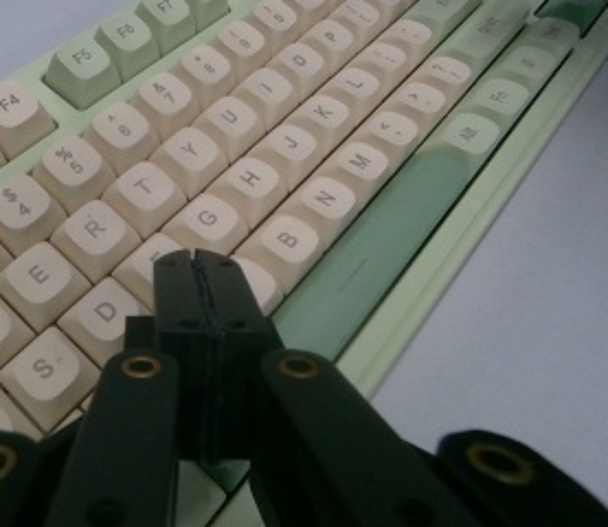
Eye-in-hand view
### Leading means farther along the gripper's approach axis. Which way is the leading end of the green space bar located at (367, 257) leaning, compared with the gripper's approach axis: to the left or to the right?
right

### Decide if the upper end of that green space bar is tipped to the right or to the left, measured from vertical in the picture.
right

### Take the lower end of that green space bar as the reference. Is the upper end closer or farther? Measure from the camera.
farther

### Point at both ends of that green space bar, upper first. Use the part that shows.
(452, 153) and (292, 349)

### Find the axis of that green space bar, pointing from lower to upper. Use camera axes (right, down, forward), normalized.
x=0.53, y=-0.62, z=0.58

